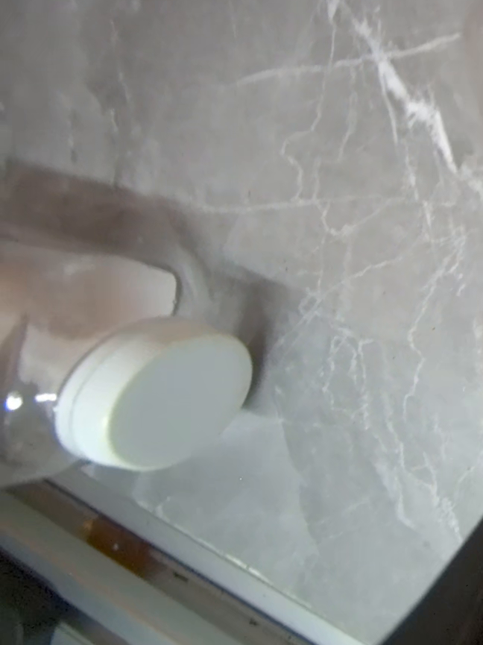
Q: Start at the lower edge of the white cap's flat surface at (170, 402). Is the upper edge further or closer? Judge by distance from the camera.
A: Closer.
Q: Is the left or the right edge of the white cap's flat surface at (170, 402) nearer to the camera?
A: Left.
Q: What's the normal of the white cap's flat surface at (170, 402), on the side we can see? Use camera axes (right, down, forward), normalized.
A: x=0.61, y=0.26, z=-0.75
